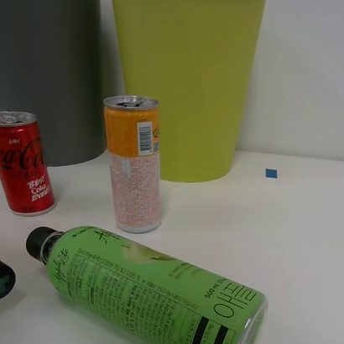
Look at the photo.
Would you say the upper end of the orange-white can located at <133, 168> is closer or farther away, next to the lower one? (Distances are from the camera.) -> Closer.
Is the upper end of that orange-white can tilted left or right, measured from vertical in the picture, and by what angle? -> 3° left.
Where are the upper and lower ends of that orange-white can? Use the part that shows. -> <130, 95> and <137, 232>
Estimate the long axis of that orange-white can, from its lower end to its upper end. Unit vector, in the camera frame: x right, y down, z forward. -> [0.03, -0.92, -0.39]
